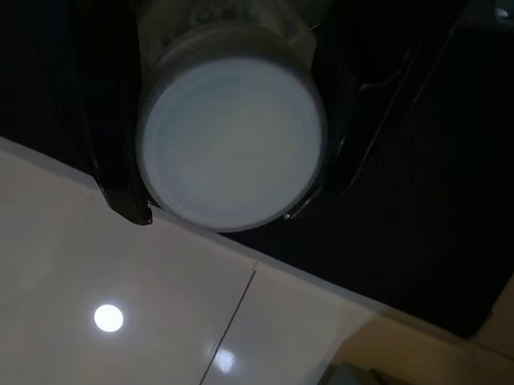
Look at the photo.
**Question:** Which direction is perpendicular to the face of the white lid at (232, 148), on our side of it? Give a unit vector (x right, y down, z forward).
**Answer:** x=0.15, y=0.47, z=-0.87

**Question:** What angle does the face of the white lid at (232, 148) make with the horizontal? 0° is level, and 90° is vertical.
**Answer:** 23°.

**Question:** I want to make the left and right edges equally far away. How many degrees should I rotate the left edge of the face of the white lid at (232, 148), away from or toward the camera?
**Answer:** Turn it 7° away from the camera.

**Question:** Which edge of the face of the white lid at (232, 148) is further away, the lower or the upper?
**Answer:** The lower edge.

